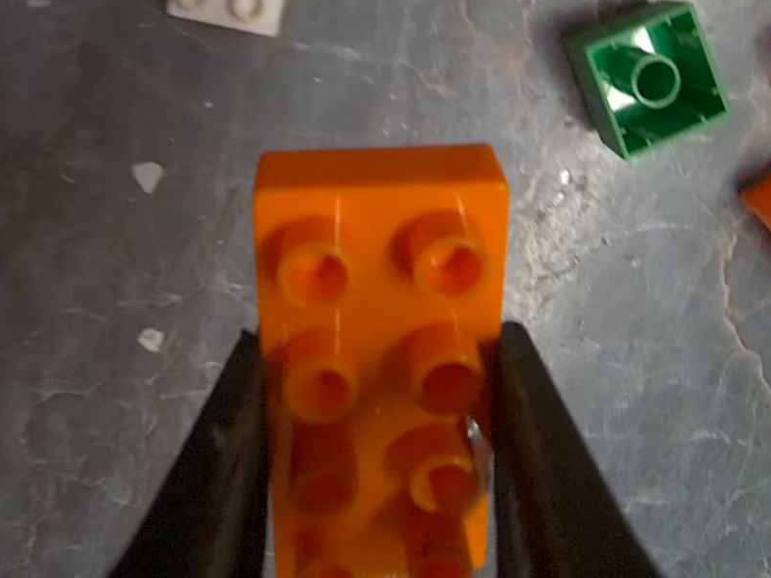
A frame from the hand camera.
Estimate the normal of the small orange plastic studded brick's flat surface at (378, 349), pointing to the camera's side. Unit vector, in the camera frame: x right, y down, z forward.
x=0.07, y=0.56, z=-0.83
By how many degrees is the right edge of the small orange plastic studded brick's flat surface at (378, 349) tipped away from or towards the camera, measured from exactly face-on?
5° away from the camera.
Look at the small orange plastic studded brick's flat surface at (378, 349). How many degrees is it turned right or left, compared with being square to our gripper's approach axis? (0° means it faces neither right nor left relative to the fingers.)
4° right.
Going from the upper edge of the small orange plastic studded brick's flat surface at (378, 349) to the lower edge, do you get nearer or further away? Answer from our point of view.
Further away.
